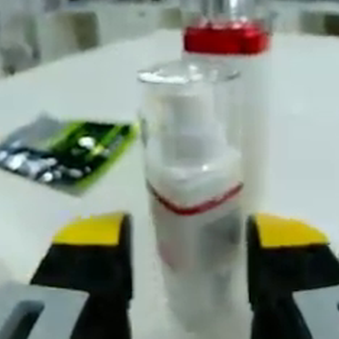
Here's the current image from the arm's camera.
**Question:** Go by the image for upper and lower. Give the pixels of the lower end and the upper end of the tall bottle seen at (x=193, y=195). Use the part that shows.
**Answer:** (x=197, y=328) and (x=189, y=60)

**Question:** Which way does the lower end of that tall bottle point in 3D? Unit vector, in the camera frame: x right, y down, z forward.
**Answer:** (0.05, 0.89, 0.46)

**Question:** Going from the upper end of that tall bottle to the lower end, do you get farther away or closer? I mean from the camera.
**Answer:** Farther away.

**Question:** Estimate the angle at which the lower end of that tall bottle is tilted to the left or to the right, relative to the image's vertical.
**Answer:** To the right by 2°.

